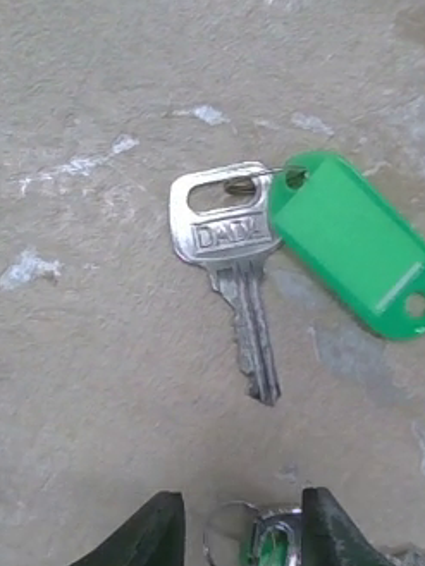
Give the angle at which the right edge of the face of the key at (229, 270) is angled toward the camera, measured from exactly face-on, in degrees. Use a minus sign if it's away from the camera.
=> 2
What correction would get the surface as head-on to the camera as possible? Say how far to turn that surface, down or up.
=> Turn it up by 3°
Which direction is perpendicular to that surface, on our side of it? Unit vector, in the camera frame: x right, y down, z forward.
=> (-0.05, 0.07, -1.00)
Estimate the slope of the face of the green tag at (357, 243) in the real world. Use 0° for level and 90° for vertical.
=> 3°
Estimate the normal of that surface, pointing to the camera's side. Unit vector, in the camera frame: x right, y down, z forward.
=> (0.01, 0.05, -1.00)
